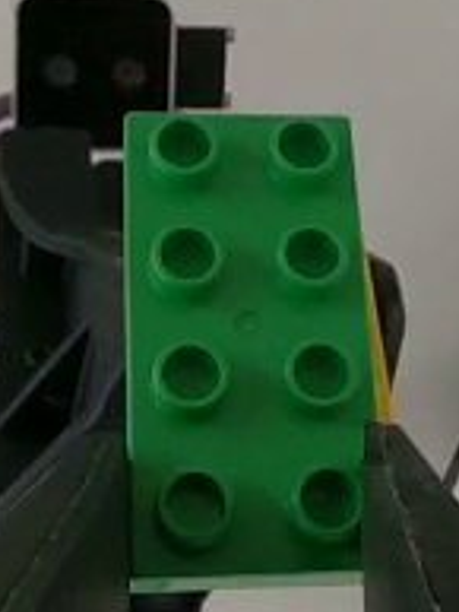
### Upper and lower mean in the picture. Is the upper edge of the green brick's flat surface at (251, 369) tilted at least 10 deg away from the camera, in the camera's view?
Yes.

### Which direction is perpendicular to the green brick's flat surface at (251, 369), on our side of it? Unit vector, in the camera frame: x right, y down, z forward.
x=-0.03, y=-0.44, z=-0.90

